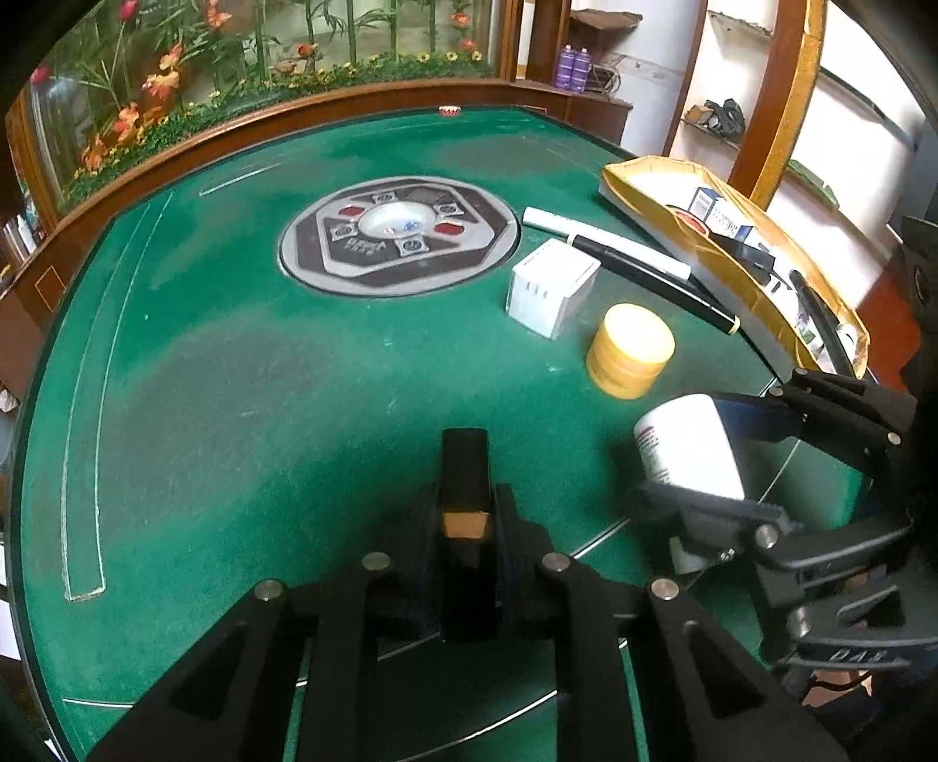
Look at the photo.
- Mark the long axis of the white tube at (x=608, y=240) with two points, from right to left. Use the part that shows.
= (x=690, y=274) and (x=523, y=213)
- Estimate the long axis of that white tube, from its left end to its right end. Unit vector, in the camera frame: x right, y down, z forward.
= (0.94, 0.32, -0.15)
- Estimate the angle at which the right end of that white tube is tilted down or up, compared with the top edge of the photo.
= 20° down
